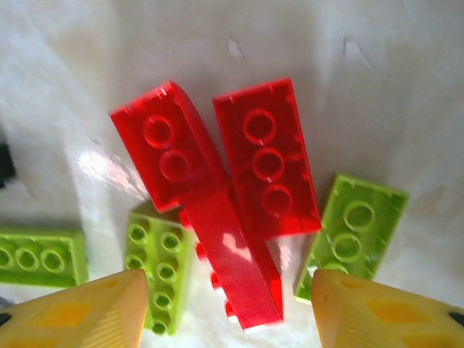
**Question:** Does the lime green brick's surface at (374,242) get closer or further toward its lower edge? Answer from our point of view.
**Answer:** further

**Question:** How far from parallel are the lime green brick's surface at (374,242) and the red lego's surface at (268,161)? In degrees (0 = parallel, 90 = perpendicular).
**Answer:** 3 degrees

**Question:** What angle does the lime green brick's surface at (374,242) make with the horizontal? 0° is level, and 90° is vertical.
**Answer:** 1 degree

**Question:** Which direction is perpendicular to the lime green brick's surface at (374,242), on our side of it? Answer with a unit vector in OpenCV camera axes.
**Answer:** (-0.12, 0.20, -0.97)

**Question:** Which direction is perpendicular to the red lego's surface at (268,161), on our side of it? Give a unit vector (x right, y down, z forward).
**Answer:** (-0.12, 0.15, -0.98)

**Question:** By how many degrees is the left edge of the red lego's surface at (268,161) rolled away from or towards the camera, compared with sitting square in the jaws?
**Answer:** away from the camera by 8 degrees

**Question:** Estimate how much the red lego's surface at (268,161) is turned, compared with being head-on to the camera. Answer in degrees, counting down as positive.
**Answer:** 7

